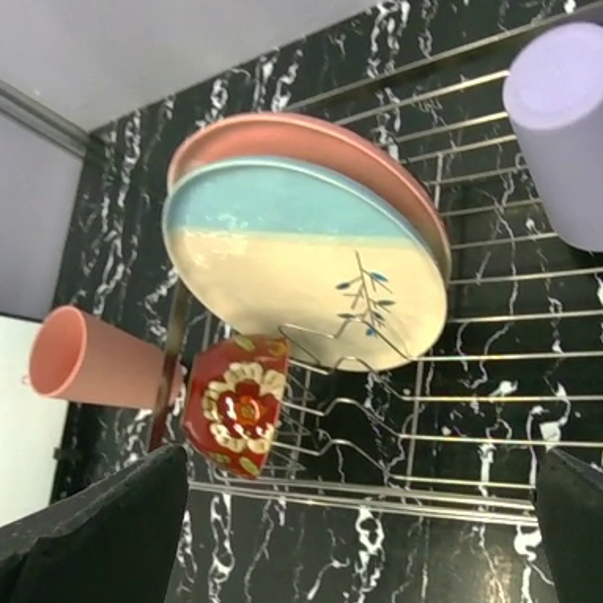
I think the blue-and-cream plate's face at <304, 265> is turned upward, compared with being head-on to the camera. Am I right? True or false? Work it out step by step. Normal (right, down, forward): (-0.34, 0.75, -0.57)
Result: False
